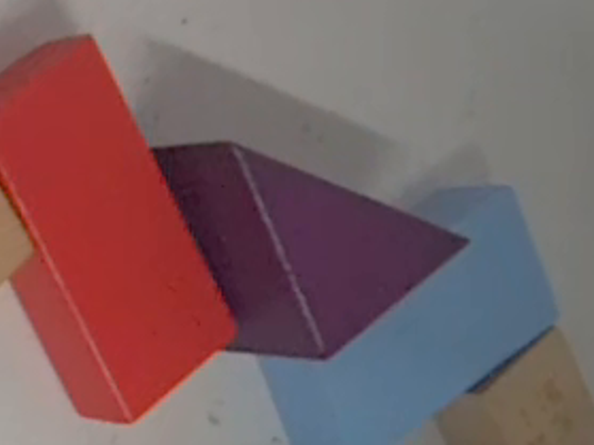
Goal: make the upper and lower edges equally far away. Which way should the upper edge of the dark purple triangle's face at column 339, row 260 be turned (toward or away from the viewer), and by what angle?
Turn it away from the viewer by 2°
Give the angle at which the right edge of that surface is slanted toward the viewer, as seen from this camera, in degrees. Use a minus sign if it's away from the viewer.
-48
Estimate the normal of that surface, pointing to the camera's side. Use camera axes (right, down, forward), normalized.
[0.73, 0.01, -0.68]
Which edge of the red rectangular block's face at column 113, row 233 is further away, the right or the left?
Right
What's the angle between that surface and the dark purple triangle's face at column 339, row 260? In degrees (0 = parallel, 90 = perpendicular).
1°
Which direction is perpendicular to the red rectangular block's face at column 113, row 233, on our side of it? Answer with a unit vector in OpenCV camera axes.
[0.72, 0.00, -0.69]
